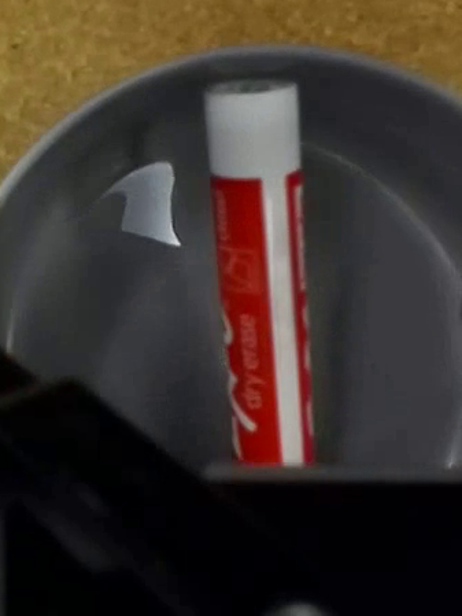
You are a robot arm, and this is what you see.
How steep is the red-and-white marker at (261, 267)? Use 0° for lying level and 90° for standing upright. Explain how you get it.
Ends: lower (275, 464); upper (248, 80)
Axis, upper to lower (right, down, forward): [0.05, 0.97, 0.23]
Up: [0.13, 0.03, -0.99]
Result: 11°
